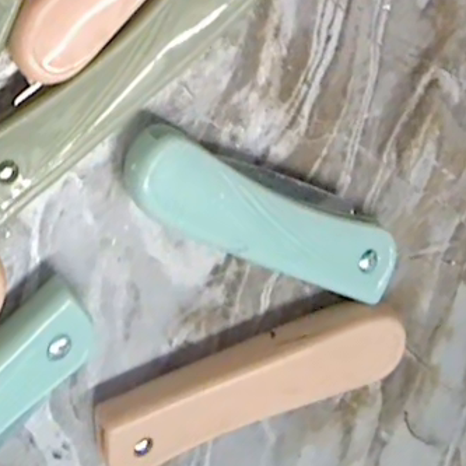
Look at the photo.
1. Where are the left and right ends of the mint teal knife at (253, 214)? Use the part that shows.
(126, 157) and (392, 276)
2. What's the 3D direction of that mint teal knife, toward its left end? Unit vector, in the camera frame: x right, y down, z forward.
[-0.70, -0.24, -0.68]
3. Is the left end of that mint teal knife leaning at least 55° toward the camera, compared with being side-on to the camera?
nope
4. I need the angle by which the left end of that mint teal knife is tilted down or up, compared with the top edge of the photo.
up by 24°
